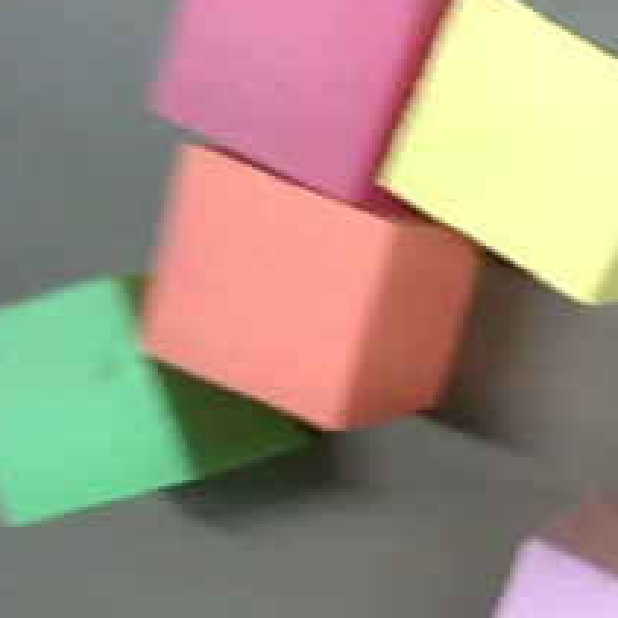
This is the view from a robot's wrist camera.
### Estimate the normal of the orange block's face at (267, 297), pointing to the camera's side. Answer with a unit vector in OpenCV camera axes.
(-0.50, 0.04, -0.86)

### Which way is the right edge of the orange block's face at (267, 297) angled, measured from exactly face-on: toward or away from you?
toward

